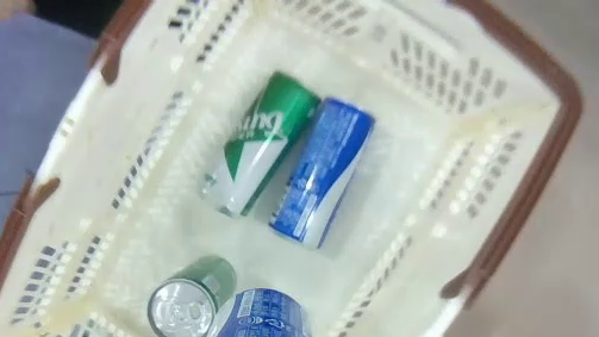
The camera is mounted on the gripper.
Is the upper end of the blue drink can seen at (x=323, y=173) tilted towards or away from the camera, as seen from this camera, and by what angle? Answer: 4 deg away
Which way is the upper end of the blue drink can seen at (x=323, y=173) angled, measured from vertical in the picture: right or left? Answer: right
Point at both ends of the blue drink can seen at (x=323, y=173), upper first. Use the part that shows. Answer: (x=350, y=105) and (x=295, y=240)
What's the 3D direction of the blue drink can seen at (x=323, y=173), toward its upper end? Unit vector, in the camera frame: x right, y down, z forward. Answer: [0.37, -0.93, 0.06]
